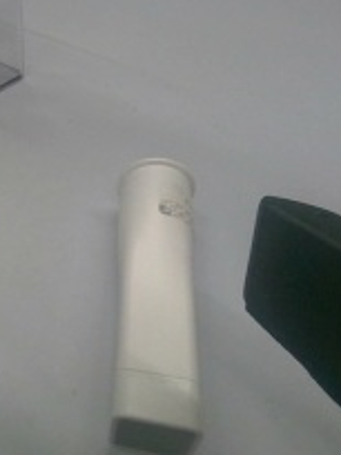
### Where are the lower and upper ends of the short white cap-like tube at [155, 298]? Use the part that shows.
[155, 453] and [155, 159]

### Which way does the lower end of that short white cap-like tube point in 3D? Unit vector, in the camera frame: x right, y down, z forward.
x=0.01, y=0.74, z=-0.67

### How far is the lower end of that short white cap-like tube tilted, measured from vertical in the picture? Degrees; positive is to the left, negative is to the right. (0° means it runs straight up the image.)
0

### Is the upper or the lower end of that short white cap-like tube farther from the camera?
upper

